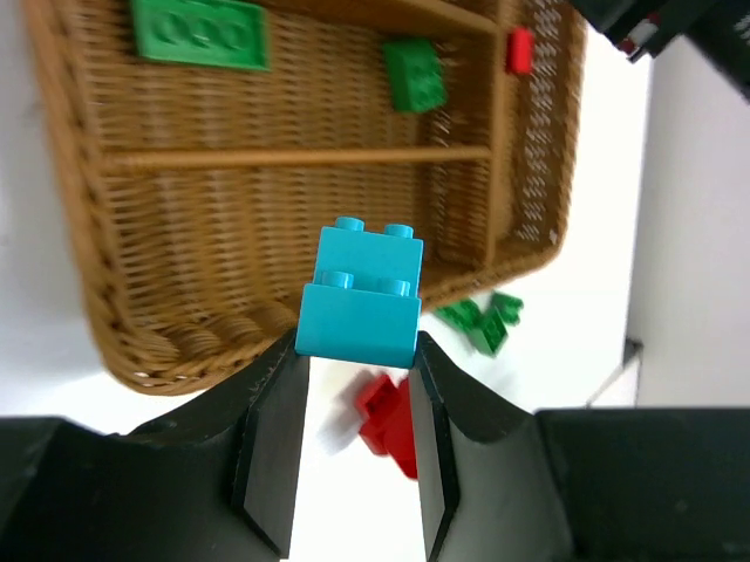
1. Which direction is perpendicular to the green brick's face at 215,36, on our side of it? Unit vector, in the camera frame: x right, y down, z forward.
[0.69, 0.24, -0.68]
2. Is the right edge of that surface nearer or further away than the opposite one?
Further away
